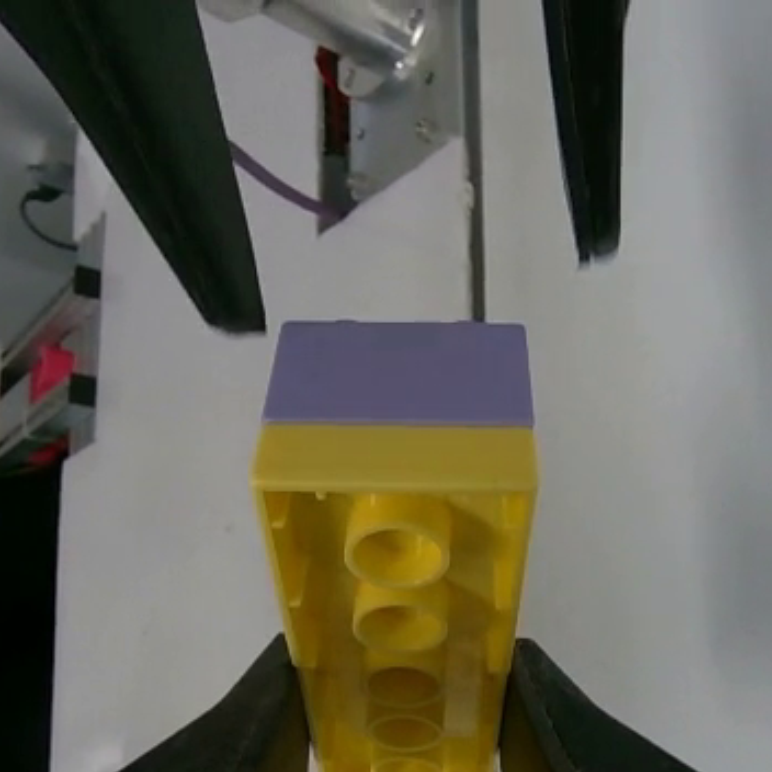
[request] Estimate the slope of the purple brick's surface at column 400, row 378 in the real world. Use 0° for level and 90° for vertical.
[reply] 57 degrees
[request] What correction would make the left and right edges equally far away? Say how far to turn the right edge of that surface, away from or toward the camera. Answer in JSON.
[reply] {"turn": "away", "degrees": 3}
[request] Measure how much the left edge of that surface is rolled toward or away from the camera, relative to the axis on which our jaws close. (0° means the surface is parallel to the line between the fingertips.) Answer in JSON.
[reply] {"direction": "away", "degrees": 1}
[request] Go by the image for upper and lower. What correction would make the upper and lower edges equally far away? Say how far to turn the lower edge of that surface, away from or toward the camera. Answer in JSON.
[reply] {"turn": "away", "degrees": 52}
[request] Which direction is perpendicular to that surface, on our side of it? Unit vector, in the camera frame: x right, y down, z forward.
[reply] (-0.04, -0.79, -0.62)
